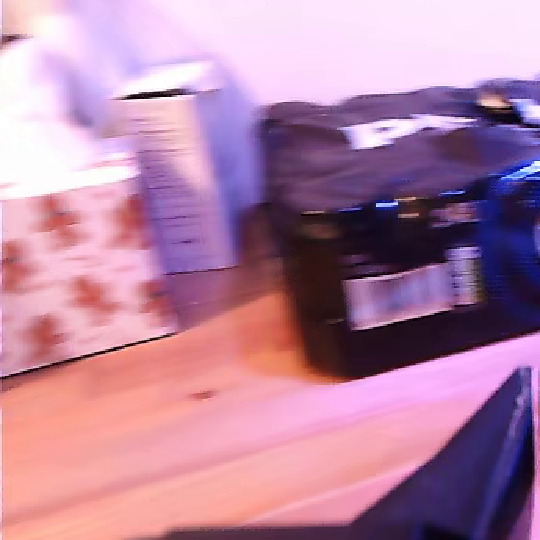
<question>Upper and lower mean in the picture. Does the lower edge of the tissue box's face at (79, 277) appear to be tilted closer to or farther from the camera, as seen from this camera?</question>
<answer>farther</answer>
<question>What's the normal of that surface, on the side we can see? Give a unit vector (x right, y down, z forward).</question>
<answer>x=0.20, y=0.43, z=-0.88</answer>
